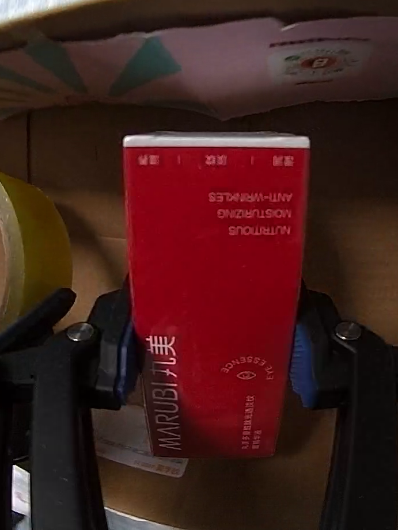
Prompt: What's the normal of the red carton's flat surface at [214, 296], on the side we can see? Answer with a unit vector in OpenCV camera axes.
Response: [-0.03, 0.38, -0.93]

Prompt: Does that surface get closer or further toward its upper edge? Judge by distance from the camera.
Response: closer

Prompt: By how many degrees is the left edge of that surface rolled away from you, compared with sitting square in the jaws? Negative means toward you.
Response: 0

